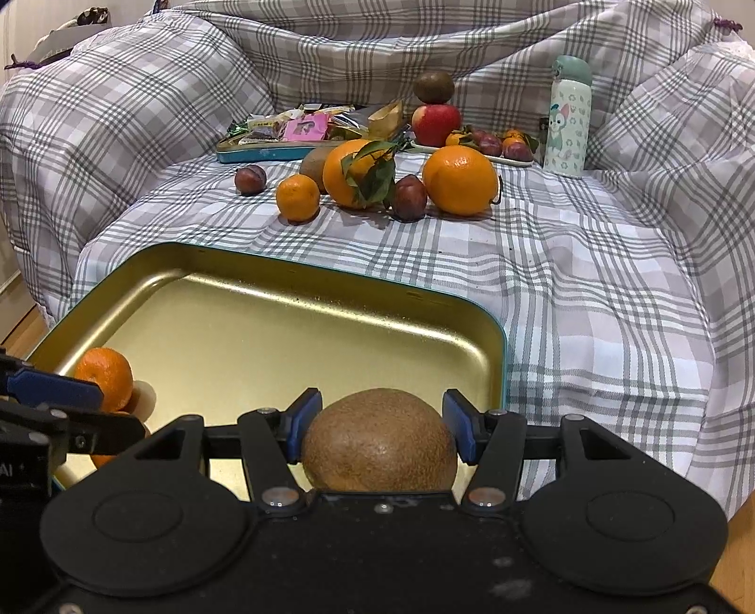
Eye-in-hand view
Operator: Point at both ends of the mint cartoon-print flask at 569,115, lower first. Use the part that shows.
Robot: 562,174 and 572,56
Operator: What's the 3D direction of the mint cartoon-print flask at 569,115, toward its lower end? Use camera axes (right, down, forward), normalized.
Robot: (-0.02, 0.87, 0.48)
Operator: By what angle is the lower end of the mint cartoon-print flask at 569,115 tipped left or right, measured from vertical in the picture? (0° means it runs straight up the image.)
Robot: left by 5 deg
